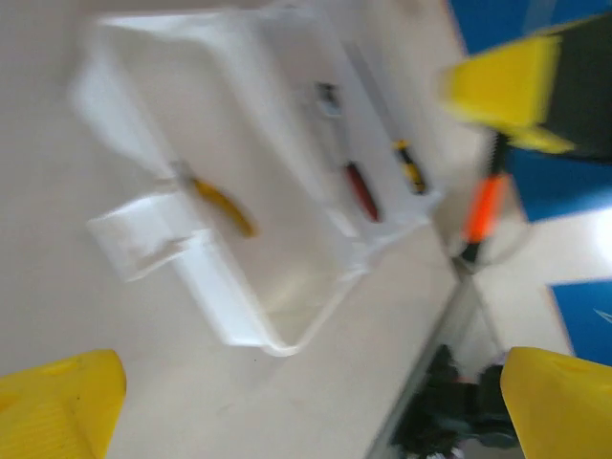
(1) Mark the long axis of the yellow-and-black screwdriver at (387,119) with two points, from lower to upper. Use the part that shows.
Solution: (423,194) and (348,41)
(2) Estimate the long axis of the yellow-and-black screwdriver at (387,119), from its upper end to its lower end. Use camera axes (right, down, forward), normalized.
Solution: [0.45, 0.89, 0.06]
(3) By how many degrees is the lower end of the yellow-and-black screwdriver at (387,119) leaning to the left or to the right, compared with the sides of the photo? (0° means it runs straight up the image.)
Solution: 26° right
